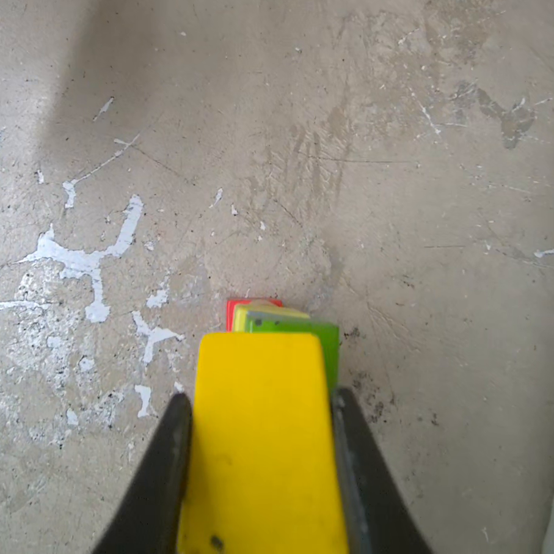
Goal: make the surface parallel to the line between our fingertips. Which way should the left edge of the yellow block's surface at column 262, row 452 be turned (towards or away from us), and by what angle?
0 deg
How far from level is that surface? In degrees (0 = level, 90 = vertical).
37 deg
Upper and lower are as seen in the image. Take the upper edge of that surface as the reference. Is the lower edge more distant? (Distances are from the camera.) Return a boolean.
false
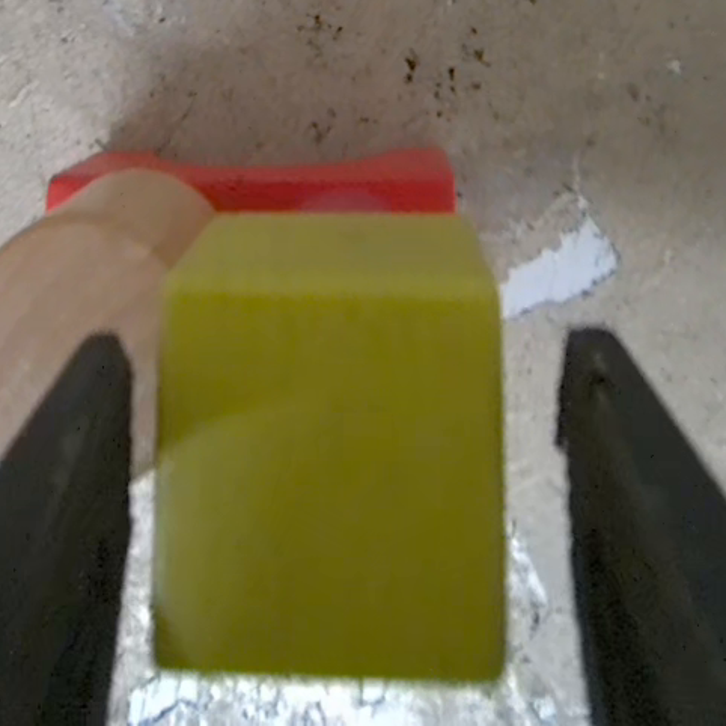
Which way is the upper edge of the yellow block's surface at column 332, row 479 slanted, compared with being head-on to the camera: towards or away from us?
towards
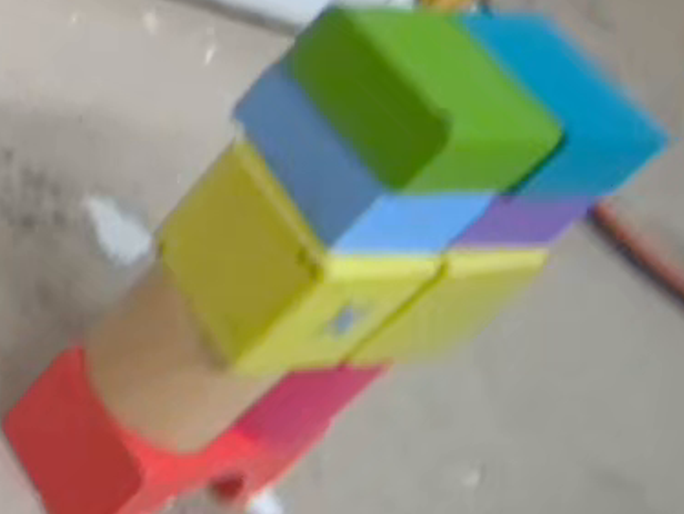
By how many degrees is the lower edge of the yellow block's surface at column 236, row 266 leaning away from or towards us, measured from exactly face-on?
6 deg away
